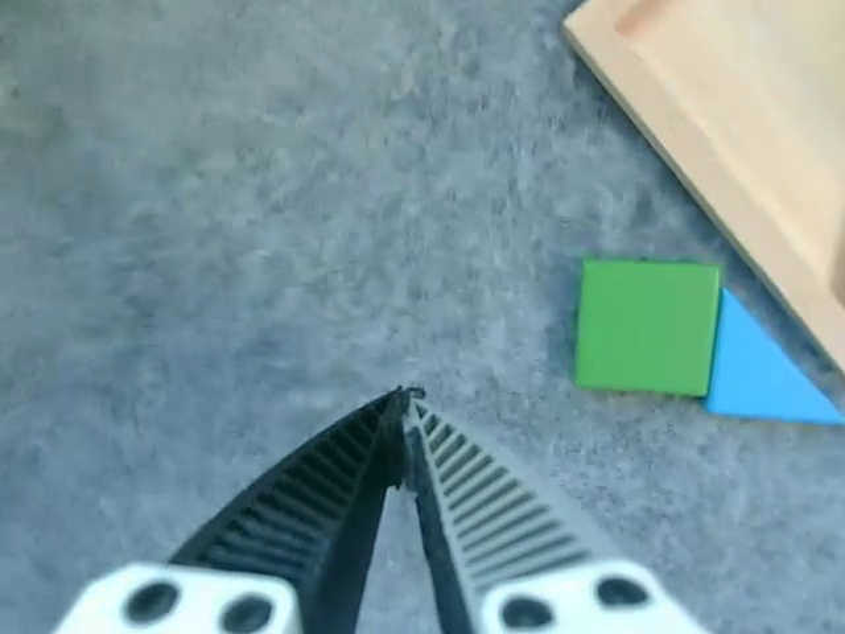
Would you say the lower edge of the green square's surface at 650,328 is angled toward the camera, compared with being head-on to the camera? no
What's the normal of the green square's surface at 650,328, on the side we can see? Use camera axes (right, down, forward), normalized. (-0.20, 0.14, -0.97)
